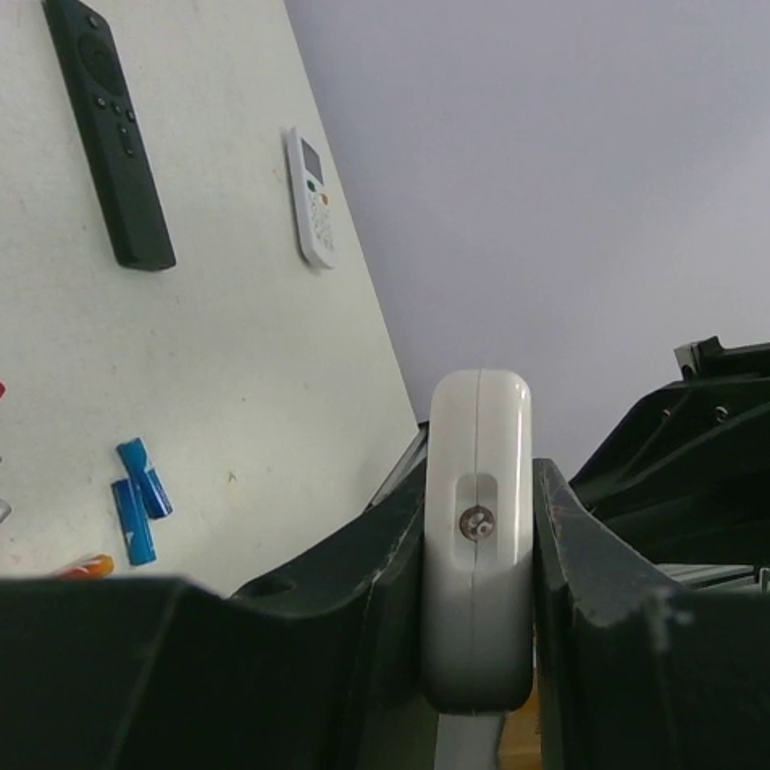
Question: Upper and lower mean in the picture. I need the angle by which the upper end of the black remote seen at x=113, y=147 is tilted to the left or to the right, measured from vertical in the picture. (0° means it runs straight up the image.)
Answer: Left by 17 deg.

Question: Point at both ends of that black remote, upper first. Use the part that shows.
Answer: x=69, y=0 and x=149, y=271

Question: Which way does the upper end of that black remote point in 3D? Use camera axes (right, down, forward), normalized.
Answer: [-0.25, -0.97, -0.03]

